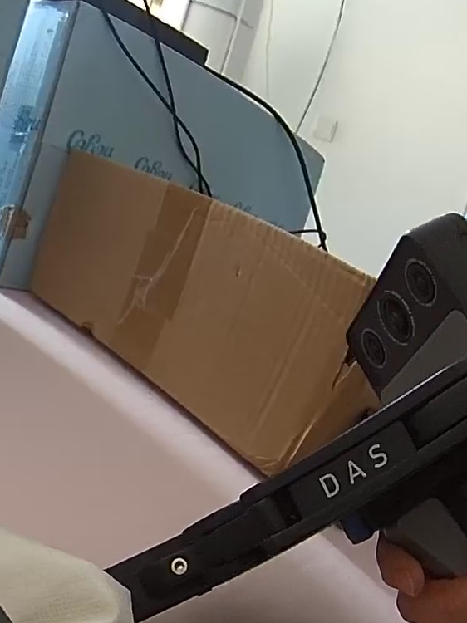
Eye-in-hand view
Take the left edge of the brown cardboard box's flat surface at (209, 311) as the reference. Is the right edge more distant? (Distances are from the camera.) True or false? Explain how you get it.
Normal (right, down, forward): x=-0.58, y=-0.11, z=-0.81
Result: False.
